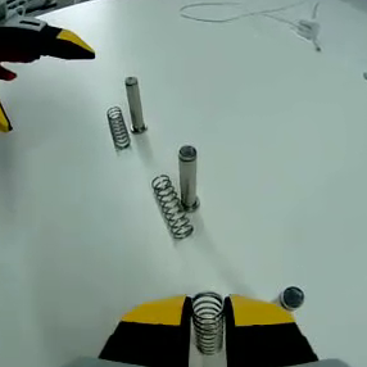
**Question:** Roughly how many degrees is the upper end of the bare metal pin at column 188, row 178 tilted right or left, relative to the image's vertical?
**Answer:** left by 1°

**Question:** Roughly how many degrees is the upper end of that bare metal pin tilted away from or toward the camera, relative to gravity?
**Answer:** 0°

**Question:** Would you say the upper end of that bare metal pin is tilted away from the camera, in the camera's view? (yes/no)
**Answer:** no

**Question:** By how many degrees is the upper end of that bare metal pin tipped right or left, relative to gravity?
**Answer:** 0°

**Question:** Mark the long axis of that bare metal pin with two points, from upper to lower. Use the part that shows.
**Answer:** column 187, row 145 and column 188, row 211

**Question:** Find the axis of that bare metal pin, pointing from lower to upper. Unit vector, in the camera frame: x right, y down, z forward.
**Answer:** (-0.02, -0.62, -0.79)

